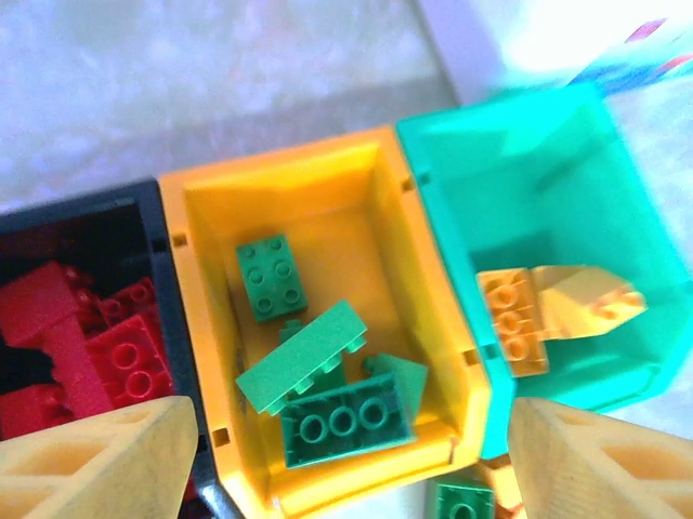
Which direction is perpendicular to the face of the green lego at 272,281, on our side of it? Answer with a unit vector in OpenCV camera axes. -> [0.10, -0.27, -0.96]
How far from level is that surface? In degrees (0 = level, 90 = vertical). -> 1°
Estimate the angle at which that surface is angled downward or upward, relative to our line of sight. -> up by 13°
